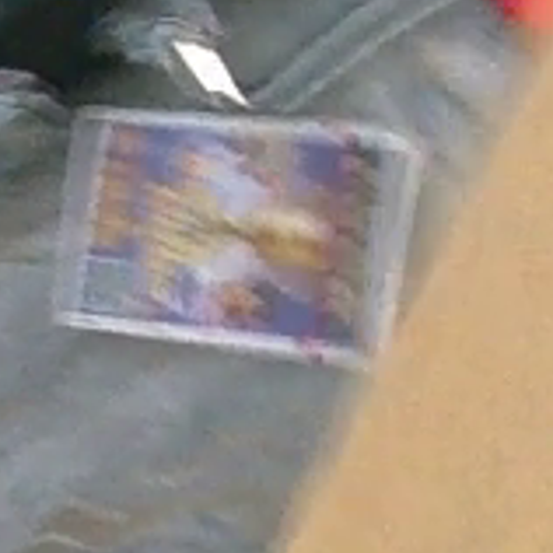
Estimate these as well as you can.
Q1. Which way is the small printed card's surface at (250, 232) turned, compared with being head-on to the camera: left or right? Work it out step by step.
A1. Normal (right, down, forward): (-0.24, -0.13, -0.96)
Result: left

